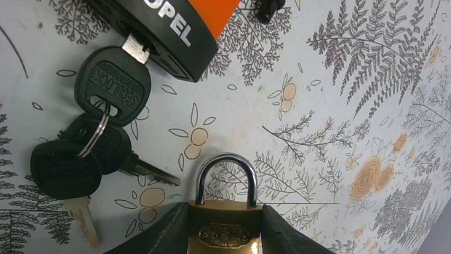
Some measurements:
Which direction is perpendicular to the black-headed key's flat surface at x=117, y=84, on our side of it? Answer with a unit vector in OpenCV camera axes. (0.63, 0.22, -0.75)
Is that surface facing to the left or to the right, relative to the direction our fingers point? Right
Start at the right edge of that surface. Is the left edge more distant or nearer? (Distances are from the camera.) Nearer
